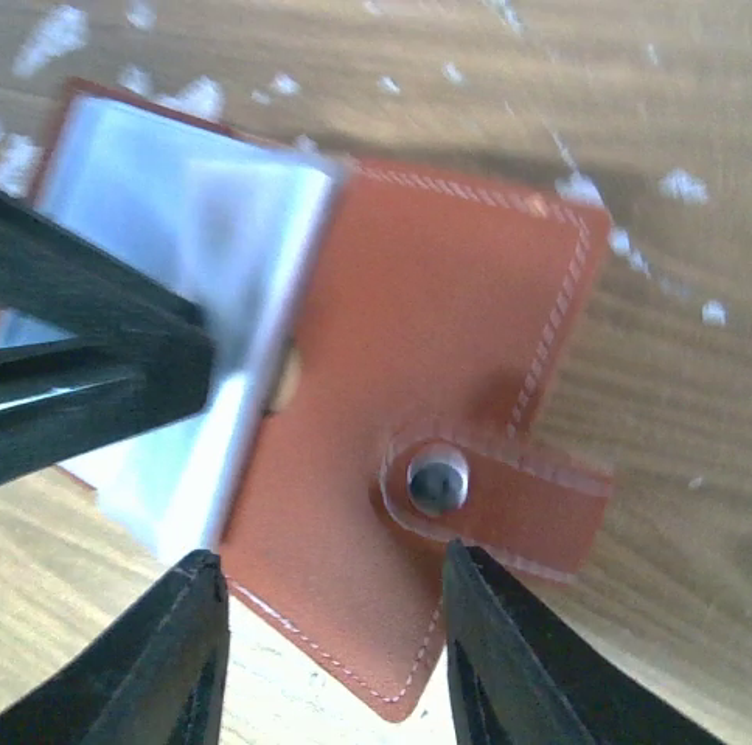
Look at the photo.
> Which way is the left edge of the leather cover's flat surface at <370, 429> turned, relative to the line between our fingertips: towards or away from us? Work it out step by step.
Normal (right, down, forward): (-0.37, -0.07, -0.93)
Line between the fingertips: (1.00, -0.01, 0.06)
Result: Away.
